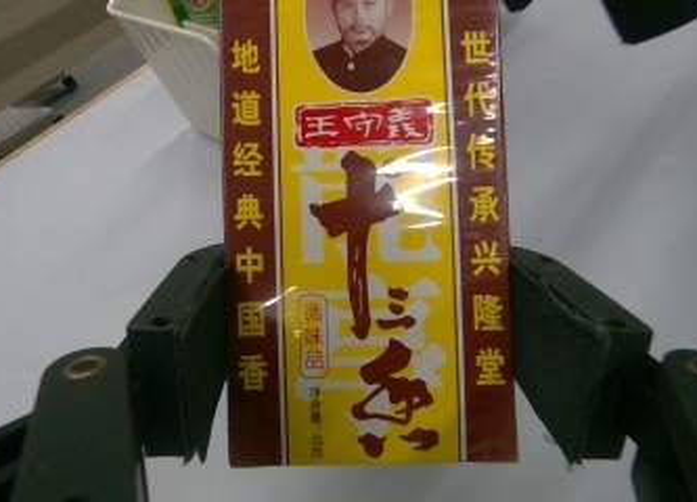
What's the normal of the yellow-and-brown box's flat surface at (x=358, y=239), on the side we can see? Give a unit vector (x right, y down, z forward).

[0.02, -0.02, -1.00]

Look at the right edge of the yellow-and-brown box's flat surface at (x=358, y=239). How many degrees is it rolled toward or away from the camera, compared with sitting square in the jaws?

3° toward.

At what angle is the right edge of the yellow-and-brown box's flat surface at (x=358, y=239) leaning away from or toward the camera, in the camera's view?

2° away.

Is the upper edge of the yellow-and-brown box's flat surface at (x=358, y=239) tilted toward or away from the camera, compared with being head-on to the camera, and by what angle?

2° away.

